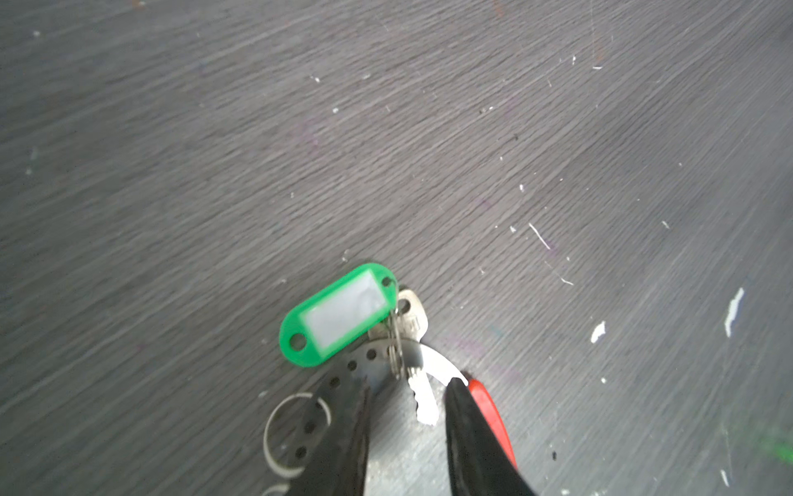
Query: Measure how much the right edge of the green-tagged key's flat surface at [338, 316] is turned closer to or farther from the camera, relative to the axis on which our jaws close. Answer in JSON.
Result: {"direction": "farther", "degrees": 12}
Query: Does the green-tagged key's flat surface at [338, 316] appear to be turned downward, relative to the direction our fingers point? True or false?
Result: False.
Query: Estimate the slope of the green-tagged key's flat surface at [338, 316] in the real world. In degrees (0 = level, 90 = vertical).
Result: 4°.
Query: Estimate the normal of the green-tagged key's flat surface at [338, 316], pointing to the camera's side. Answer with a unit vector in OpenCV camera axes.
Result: (0.18, -0.12, -0.98)
